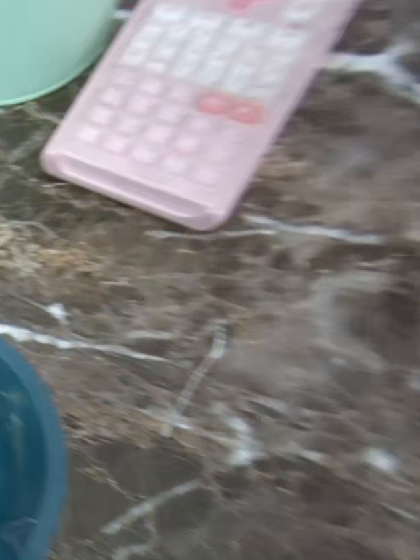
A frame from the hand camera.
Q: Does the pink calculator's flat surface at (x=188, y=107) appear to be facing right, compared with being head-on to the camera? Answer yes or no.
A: Yes.
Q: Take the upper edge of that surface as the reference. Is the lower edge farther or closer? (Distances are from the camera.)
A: Closer.
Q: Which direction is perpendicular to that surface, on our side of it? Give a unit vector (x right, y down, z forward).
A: x=0.38, y=-0.42, z=-0.83
